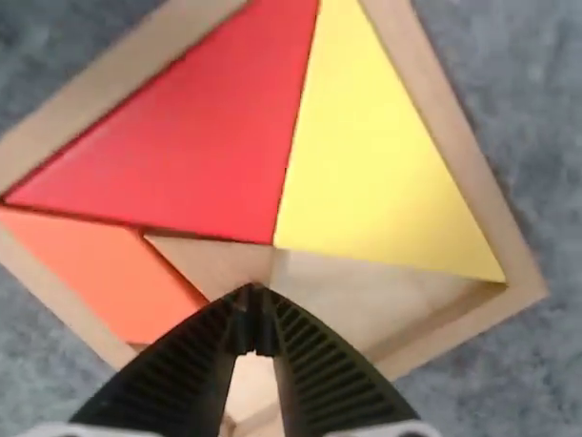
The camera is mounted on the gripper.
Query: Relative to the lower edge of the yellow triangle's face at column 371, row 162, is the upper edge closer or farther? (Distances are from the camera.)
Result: Closer
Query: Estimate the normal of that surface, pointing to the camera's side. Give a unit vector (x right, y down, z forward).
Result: [0.03, 0.35, -0.94]
